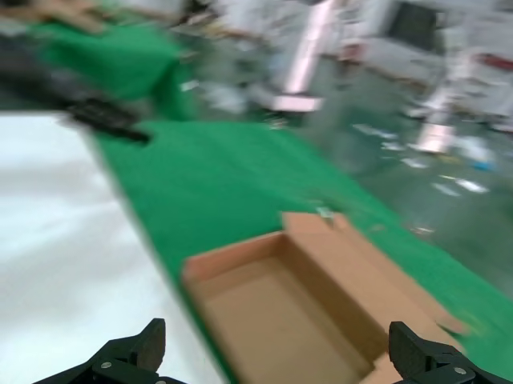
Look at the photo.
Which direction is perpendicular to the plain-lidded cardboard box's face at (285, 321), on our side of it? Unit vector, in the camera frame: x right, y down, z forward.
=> (0.31, -0.79, -0.52)
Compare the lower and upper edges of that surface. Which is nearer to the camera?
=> The lower edge.
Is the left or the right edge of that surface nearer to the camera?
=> The left edge.
